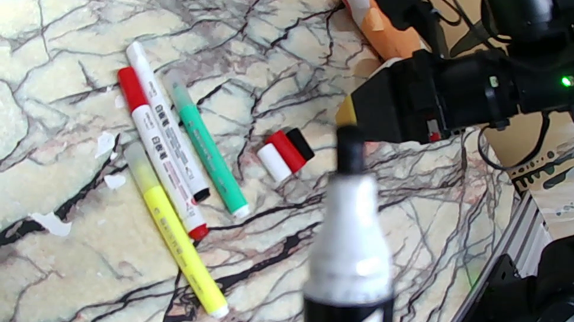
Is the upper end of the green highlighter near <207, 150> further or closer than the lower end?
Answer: Further.
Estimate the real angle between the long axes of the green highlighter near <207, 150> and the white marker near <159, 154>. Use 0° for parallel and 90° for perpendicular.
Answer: 0 degrees.
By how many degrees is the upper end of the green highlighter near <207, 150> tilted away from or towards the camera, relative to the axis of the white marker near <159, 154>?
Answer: 0 degrees.
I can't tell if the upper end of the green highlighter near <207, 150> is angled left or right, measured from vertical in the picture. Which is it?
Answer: Left.
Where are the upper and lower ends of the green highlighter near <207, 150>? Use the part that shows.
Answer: <173, 82> and <244, 217>
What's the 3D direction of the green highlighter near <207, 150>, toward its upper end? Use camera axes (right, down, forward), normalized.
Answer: (-0.50, -0.85, 0.16)
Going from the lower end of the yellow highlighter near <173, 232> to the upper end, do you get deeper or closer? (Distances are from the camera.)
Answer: Deeper.
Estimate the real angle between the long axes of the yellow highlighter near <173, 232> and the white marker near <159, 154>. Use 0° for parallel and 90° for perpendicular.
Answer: 1 degree.
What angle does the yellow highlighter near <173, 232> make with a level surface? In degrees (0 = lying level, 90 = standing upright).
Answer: 1 degree.
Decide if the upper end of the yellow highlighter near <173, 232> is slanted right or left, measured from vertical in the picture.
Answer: Left.
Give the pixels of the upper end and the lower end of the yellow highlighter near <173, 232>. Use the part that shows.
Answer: <130, 144> and <223, 316>
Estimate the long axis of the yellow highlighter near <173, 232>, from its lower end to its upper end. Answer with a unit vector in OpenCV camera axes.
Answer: (-0.51, -0.84, 0.18)
